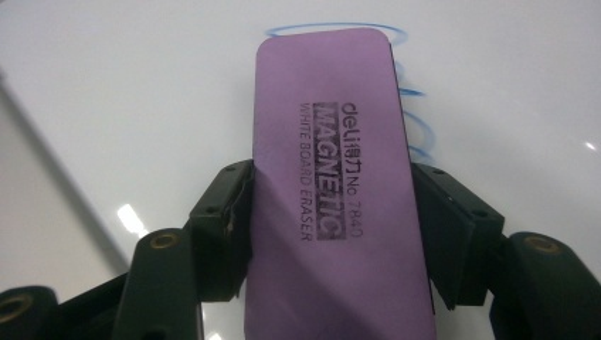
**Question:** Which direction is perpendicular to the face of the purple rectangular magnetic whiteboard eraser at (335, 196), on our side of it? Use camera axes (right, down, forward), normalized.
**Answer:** [-0.10, -0.34, -0.93]

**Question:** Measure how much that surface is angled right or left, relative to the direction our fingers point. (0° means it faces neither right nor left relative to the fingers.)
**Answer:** left by 8°

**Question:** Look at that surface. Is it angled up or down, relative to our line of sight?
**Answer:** up

